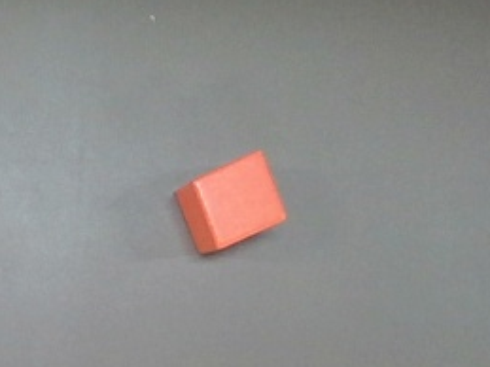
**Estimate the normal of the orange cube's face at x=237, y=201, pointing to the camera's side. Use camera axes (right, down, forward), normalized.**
(0.28, -0.11, -0.96)

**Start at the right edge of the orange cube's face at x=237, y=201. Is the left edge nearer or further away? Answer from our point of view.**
Nearer

